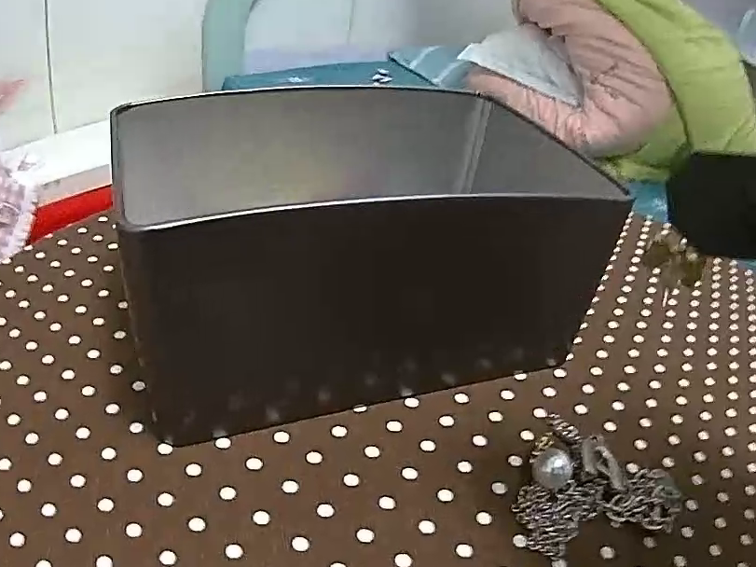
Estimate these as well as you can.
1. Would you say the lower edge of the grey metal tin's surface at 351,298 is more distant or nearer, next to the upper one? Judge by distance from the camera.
more distant
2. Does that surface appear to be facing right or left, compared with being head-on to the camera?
right
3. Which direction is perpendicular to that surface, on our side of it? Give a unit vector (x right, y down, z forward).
(0.38, 0.57, -0.73)
